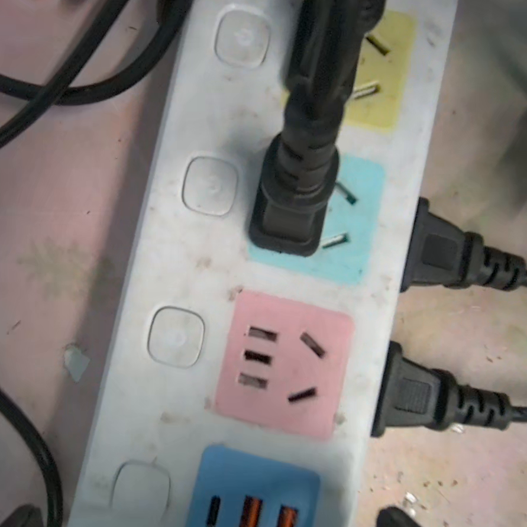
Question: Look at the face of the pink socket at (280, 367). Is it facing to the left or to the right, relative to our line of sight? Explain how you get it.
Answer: Normal (right, down, forward): (0.11, -0.10, -0.99)
Result: To the right

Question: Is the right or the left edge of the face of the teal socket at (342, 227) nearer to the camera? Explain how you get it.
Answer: Normal (right, down, forward): (0.11, -0.10, -0.99)
Result: The left edge

